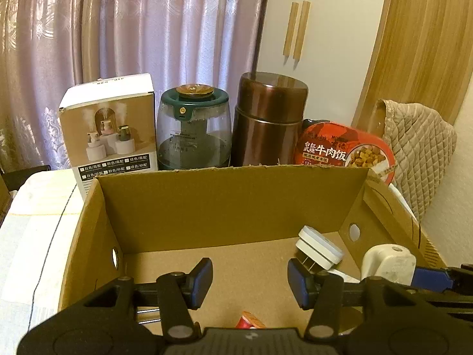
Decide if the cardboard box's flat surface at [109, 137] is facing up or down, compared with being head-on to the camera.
Down.
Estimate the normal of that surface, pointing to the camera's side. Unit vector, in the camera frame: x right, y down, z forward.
x=0.39, y=0.57, z=-0.72
